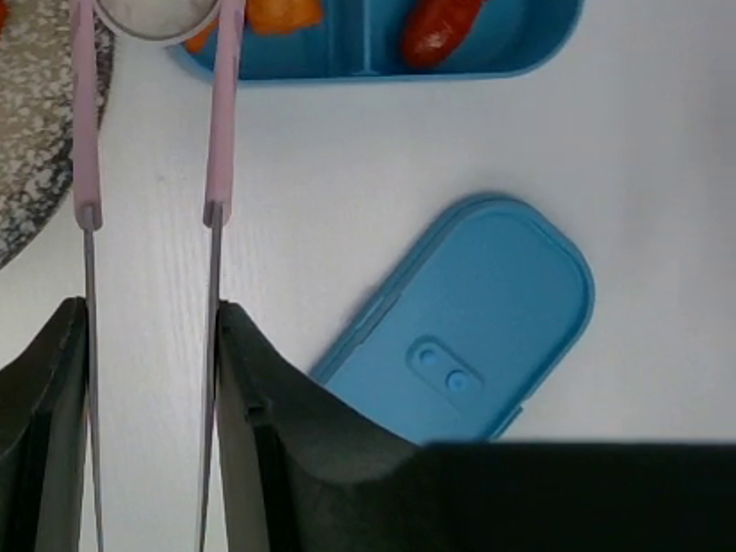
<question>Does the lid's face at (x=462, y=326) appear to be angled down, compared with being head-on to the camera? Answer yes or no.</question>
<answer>yes</answer>
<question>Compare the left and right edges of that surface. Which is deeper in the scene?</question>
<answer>right</answer>
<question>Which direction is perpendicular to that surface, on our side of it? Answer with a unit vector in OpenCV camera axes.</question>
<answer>x=0.37, y=0.19, z=-0.91</answer>
